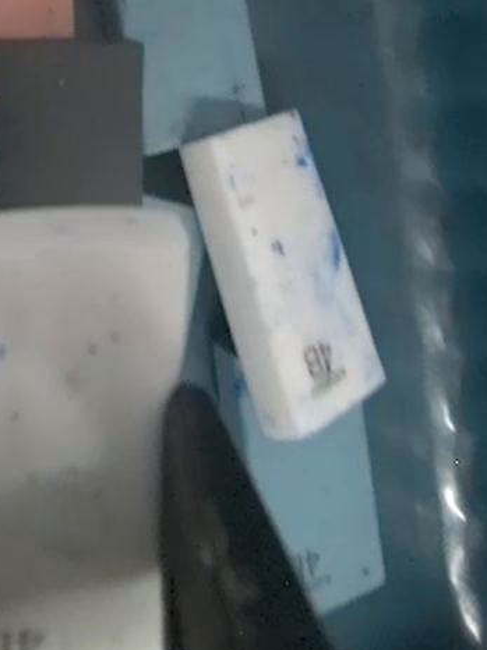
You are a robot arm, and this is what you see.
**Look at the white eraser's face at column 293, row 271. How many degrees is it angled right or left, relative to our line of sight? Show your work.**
Normal (right, down, forward): x=0.68, y=-0.04, z=-0.73
Result: 46° right

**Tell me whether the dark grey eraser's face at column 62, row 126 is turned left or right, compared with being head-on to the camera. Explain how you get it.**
Normal (right, down, forward): x=0.50, y=0.27, z=-0.82
Result: right

